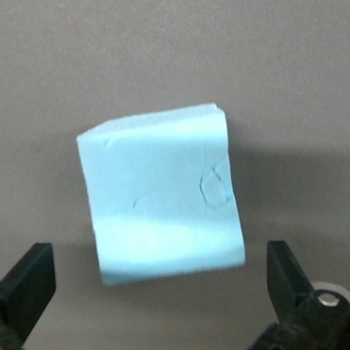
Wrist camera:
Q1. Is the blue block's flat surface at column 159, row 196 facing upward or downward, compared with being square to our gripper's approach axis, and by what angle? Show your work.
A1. Normal (right, down, forward): (-0.04, 0.20, -0.98)
Fingers: (0.03, -0.21, 0.98)
Result: 1 degree up.

